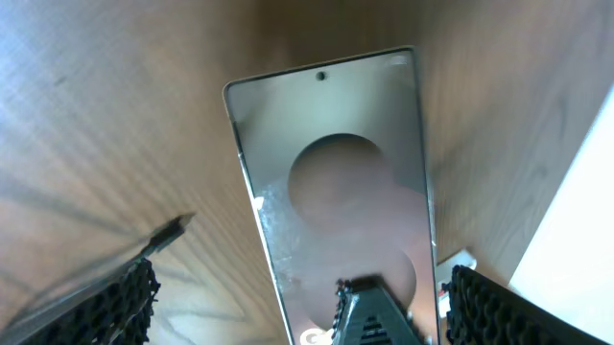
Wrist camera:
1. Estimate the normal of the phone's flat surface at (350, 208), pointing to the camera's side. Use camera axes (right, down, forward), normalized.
[0.09, 0.29, -0.95]
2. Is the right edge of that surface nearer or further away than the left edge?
further away
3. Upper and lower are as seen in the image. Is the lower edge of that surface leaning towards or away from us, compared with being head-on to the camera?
away from us
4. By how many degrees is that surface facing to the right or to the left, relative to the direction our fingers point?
6 degrees to the right
